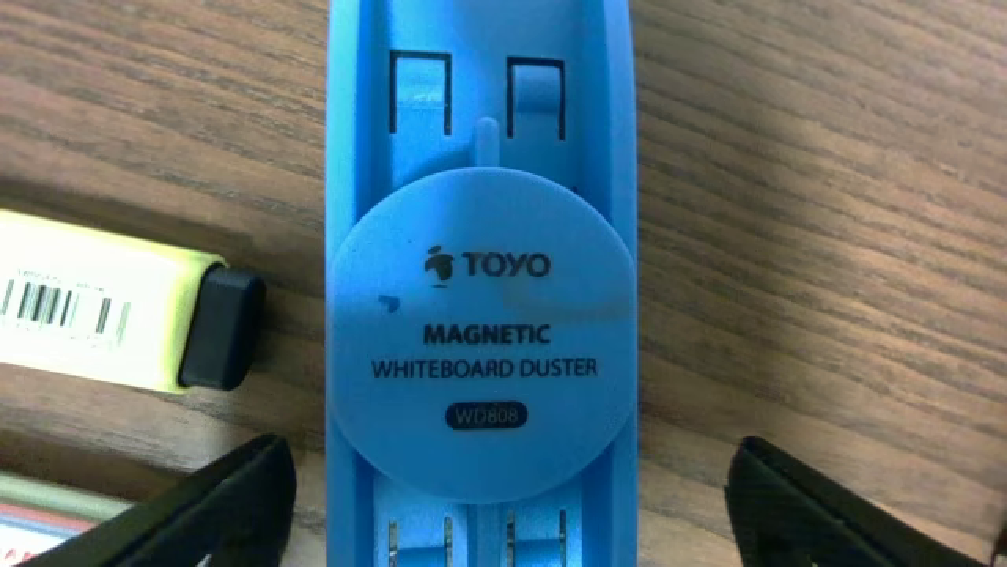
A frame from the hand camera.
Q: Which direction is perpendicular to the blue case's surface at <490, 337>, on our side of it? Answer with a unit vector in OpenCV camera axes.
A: (0.11, -0.01, -0.99)
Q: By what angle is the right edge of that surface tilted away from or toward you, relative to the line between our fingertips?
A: 7° away
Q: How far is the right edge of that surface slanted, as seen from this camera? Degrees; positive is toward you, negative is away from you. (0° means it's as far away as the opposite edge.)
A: -5
